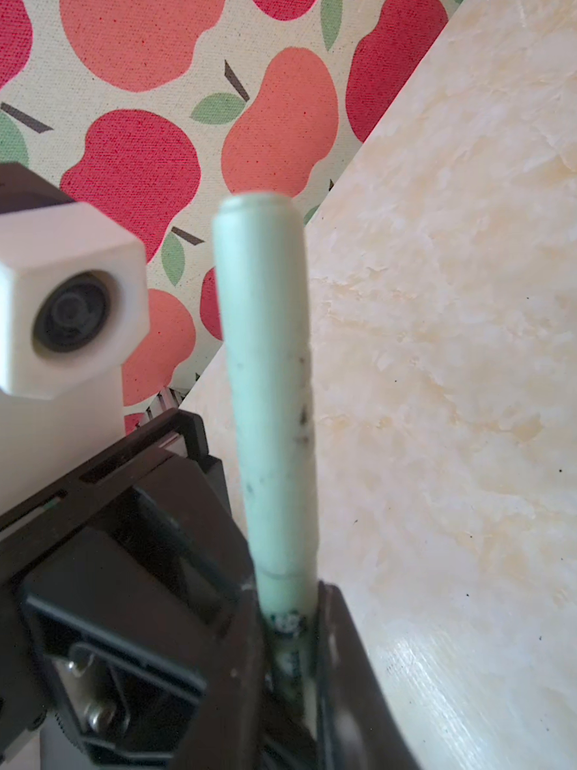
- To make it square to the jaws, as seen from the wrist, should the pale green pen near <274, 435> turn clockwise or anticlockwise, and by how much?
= turn it 4 deg clockwise
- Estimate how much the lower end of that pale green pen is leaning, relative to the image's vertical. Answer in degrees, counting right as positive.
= 5
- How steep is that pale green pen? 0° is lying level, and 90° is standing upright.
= 40 deg
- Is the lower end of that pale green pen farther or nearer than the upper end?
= farther
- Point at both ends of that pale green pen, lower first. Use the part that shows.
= <299, 721> and <254, 193>
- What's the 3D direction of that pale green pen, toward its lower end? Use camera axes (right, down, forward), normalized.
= [0.07, 0.90, 0.42]
